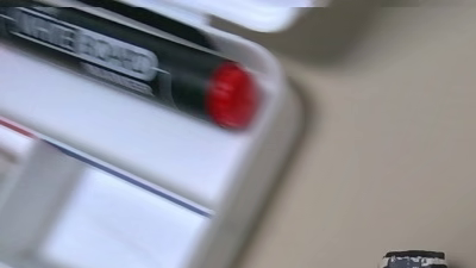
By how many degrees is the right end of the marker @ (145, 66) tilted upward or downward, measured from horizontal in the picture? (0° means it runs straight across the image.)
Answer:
Downward by 20°.
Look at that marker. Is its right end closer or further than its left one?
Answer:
Closer.
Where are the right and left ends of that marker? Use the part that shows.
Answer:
(257, 106) and (0, 13)
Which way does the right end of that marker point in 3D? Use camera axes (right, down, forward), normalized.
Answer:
x=0.81, y=0.27, z=-0.52
